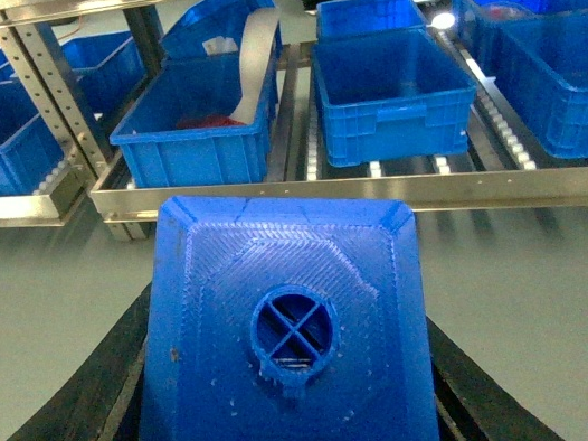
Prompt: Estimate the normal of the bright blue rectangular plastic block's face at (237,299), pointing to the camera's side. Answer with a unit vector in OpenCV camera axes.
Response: x=0.08, y=-0.12, z=-0.99

